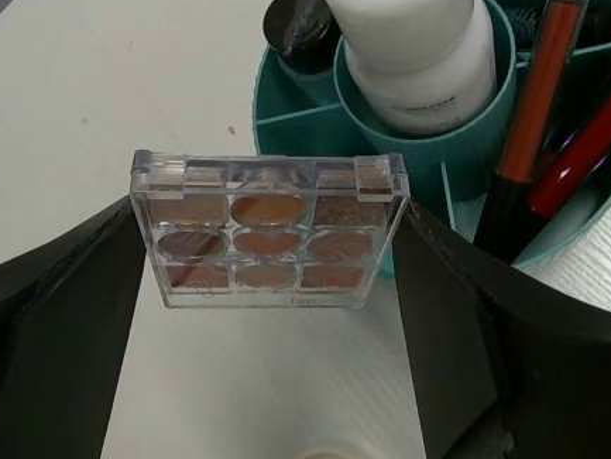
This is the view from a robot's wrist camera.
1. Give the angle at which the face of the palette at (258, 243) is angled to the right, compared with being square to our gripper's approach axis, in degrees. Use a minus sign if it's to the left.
2
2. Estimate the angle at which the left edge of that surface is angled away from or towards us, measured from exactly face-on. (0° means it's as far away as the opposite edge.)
0°
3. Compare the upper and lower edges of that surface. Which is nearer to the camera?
the upper edge
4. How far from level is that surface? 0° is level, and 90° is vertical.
71°
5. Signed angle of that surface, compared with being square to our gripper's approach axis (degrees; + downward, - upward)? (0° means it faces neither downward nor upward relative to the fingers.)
0
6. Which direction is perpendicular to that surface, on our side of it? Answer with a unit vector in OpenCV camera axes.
(0.05, 0.85, -0.52)
